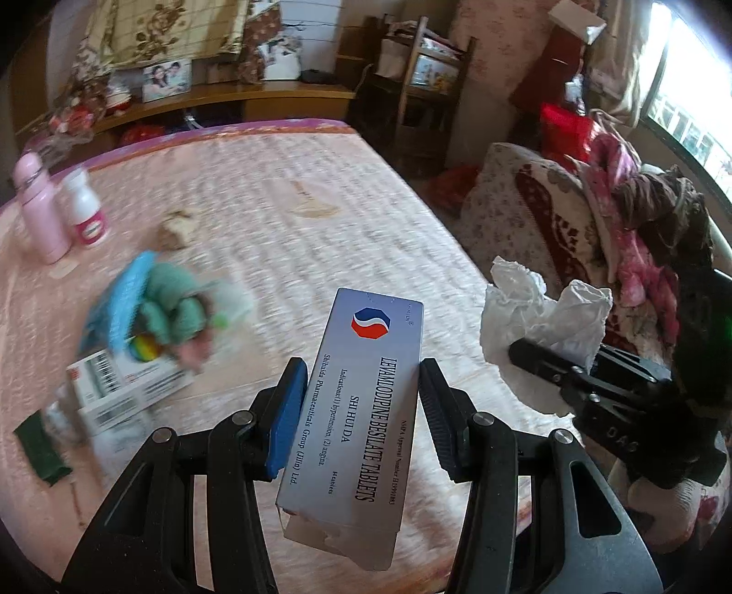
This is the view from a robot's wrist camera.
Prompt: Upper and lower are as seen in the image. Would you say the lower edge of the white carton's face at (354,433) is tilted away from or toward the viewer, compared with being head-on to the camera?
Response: toward the viewer

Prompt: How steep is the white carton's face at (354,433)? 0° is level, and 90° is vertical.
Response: 10°

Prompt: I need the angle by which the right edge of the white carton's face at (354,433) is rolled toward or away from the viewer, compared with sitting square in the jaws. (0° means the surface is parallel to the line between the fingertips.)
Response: away from the viewer by 3°

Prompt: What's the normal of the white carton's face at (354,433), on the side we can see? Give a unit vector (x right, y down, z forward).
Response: x=0.09, y=-0.69, z=-0.71

